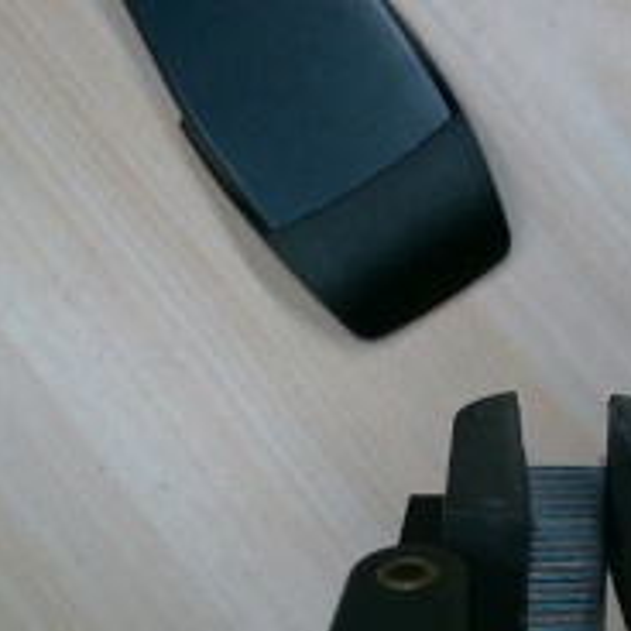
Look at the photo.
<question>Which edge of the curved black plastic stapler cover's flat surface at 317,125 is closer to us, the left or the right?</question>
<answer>the right edge</answer>
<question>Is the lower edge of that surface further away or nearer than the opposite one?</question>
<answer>nearer</answer>
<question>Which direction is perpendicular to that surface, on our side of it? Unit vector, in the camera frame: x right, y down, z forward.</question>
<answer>x=-0.26, y=-0.21, z=-0.94</answer>
